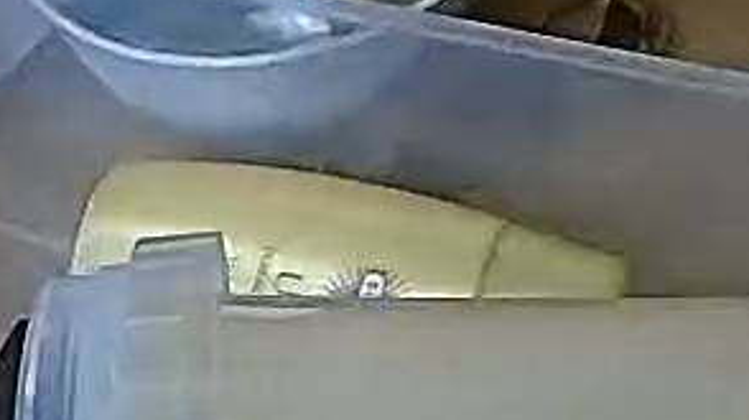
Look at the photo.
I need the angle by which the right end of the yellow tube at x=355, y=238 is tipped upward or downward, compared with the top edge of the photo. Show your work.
Ends: right x=631, y=280; left x=80, y=189
Result: 9° down
